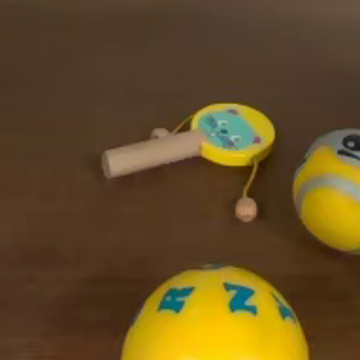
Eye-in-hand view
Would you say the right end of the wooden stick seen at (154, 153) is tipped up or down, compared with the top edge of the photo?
up

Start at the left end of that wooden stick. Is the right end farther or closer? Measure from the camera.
farther

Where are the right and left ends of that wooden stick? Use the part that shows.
(205, 140) and (102, 166)

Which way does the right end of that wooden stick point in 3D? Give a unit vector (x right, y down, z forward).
[0.90, -0.25, 0.37]

